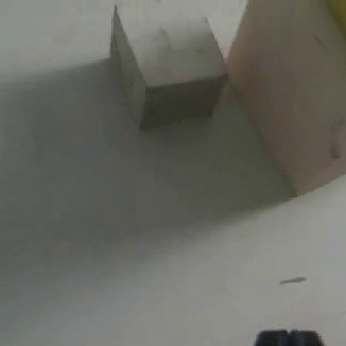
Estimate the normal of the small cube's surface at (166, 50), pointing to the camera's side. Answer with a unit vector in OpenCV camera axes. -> (0.14, -0.37, -0.92)
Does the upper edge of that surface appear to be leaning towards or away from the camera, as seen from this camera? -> away from the camera
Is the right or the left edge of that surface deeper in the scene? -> the right edge
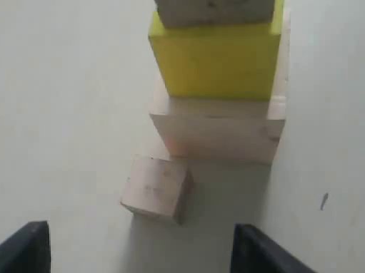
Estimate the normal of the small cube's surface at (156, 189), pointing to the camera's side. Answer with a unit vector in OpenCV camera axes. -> (-0.14, -0.40, -0.91)
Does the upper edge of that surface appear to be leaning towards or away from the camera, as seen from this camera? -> away from the camera
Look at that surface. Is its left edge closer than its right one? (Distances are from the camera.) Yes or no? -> no
